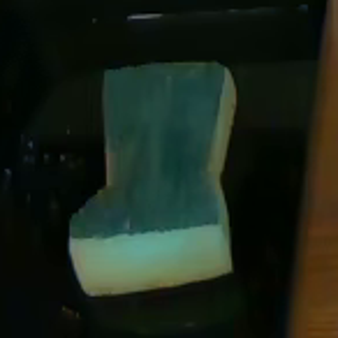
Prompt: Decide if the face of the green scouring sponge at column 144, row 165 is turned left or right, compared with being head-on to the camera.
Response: Left

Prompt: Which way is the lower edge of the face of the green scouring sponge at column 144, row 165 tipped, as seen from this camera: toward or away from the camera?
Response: Toward the camera

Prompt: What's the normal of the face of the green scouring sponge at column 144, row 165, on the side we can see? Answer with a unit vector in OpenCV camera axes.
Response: [-0.22, -0.68, -0.70]

